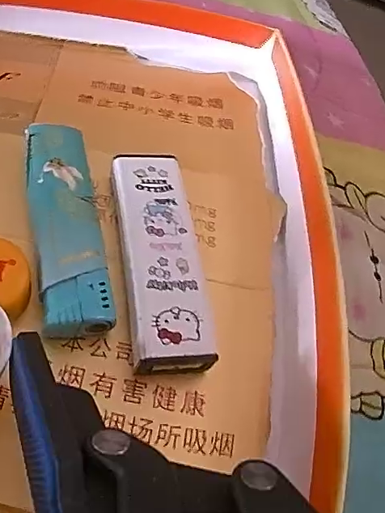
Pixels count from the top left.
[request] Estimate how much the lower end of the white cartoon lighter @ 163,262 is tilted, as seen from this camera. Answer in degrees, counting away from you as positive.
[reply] -31
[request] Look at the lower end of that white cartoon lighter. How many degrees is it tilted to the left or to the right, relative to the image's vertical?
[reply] To the right by 9 degrees
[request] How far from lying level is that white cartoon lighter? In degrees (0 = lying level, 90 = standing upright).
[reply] 3 degrees
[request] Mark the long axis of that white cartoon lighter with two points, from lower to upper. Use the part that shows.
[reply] 178,375 and 140,150
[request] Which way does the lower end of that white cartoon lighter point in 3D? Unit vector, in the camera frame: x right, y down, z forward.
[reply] (0.19, 0.85, -0.49)
